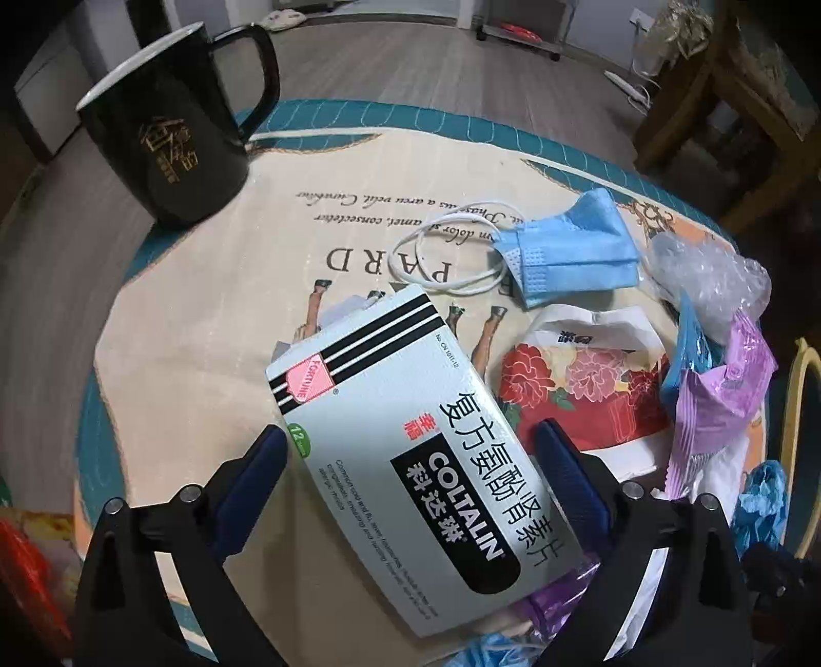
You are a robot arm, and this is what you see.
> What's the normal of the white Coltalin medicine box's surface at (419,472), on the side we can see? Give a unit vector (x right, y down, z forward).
(-0.16, -0.24, -0.96)
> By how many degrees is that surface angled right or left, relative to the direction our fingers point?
11° left
